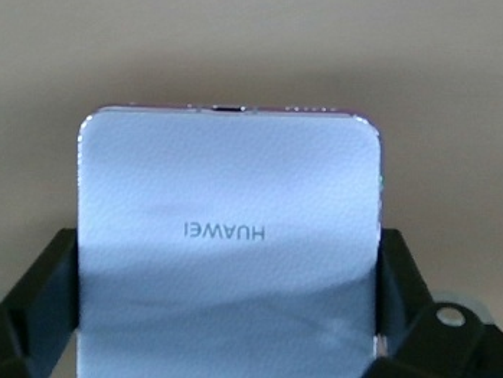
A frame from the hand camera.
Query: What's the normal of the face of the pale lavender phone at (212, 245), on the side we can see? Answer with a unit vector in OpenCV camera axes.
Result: [-0.06, 0.29, -0.96]
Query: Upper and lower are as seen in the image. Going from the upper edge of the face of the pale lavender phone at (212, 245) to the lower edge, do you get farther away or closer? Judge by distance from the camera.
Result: Farther away
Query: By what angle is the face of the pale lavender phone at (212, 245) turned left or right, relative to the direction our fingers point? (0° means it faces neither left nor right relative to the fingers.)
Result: Left by 2°
